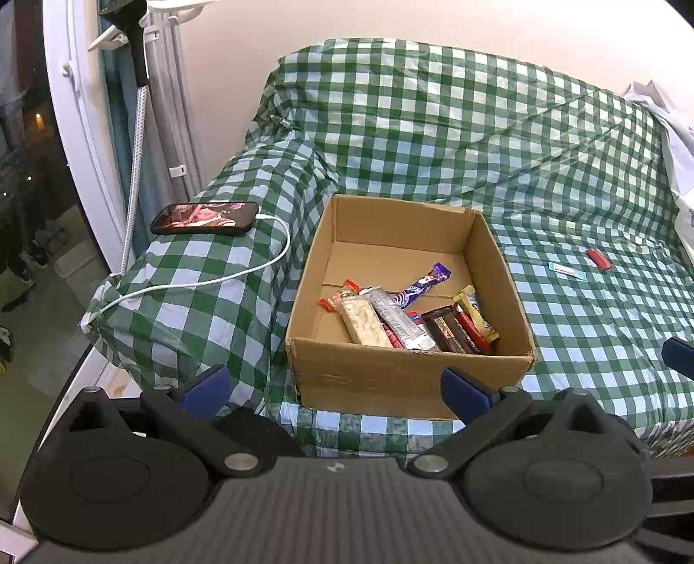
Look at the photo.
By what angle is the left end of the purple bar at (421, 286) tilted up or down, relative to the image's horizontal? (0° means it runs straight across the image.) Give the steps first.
Ends: left (394, 306); right (447, 267)
Result: down by 36 degrees
